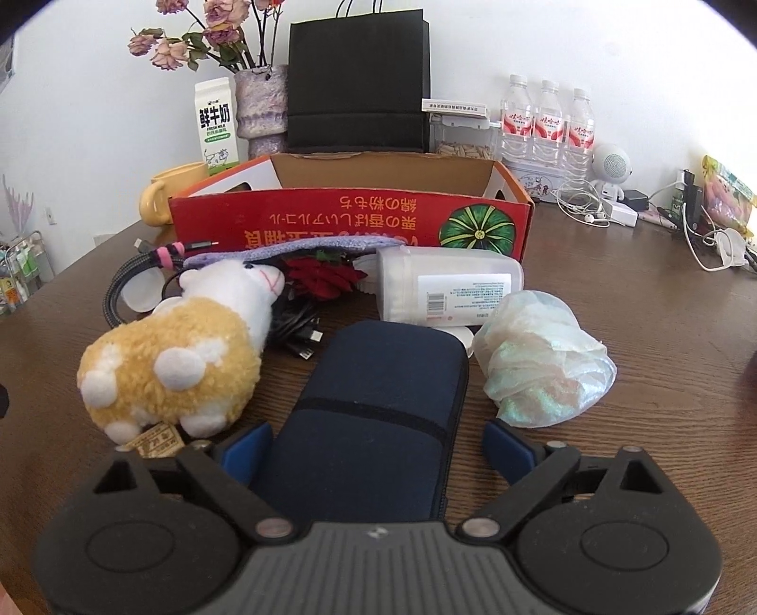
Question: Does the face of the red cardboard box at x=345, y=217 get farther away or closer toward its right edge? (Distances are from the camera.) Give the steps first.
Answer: Normal (right, down, forward): (-0.18, 0.57, -0.80)
Result: closer

